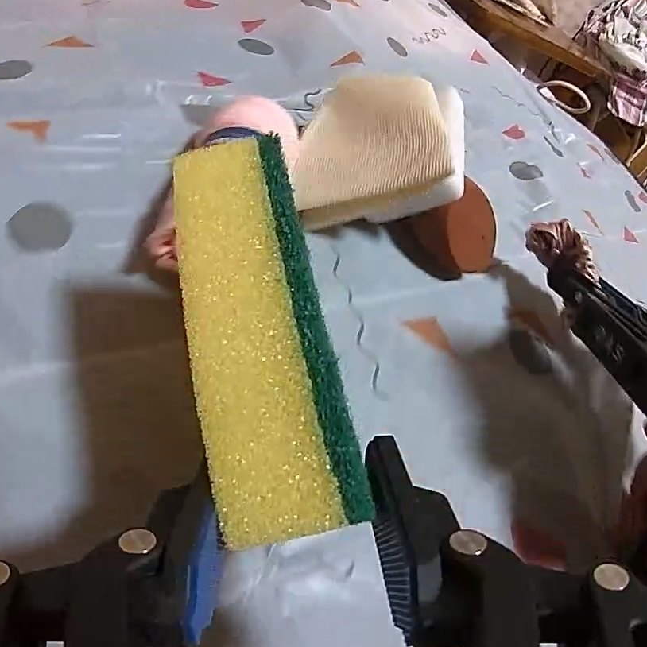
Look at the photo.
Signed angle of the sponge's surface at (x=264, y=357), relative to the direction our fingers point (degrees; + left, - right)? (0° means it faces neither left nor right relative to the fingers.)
4
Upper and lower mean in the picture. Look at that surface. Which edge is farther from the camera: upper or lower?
the upper edge
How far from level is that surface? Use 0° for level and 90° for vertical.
26 degrees
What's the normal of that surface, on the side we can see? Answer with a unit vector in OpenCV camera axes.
x=0.00, y=-0.38, z=-0.93
